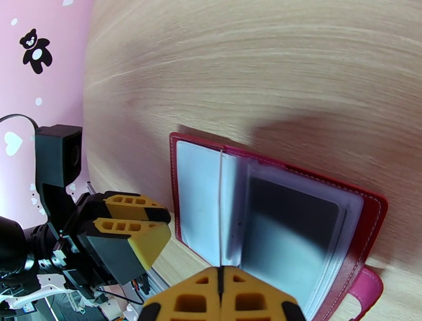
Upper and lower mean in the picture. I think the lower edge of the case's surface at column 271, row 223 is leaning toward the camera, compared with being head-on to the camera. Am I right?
No.
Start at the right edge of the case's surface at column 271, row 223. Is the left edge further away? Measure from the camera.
Yes.
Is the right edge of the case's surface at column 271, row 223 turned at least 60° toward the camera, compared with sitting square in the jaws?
No.
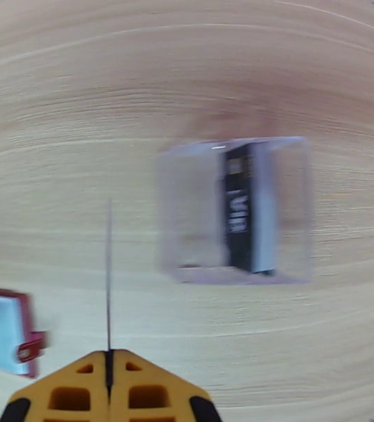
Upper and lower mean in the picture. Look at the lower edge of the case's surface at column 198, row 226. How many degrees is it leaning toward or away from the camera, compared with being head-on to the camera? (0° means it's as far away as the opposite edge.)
4° away from the camera.
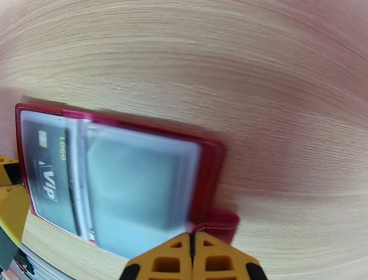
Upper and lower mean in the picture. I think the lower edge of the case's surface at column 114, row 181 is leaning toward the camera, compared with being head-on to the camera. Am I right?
No.
